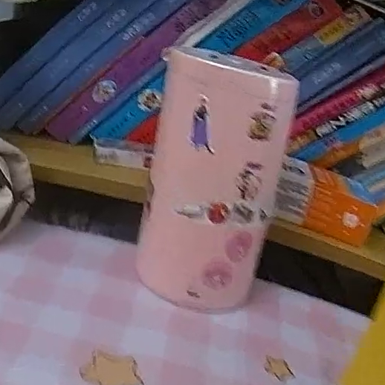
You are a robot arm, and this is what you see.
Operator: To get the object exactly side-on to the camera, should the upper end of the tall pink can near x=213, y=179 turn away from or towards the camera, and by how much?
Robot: turn it 18 deg away from the camera
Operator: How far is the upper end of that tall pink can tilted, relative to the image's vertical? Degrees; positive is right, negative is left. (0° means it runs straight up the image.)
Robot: 10
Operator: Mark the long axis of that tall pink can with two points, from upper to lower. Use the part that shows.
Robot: x=232, y=50 and x=187, y=308
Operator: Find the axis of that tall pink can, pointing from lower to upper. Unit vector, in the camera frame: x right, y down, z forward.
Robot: x=0.19, y=-0.93, z=-0.32
